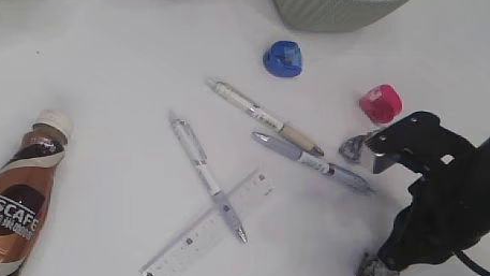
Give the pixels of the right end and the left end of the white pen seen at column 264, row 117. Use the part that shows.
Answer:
column 323, row 155 and column 207, row 79
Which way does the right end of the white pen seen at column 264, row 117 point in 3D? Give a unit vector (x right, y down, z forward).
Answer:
(0.82, 0.55, 0.15)
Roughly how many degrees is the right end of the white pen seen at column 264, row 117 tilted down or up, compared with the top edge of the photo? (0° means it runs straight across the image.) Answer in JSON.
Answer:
{"direction": "down", "degrees": 33}
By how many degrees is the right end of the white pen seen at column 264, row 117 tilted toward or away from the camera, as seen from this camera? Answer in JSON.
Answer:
{"direction": "away", "degrees": 9}
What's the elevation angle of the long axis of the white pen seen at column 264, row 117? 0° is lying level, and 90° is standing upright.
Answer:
1°.
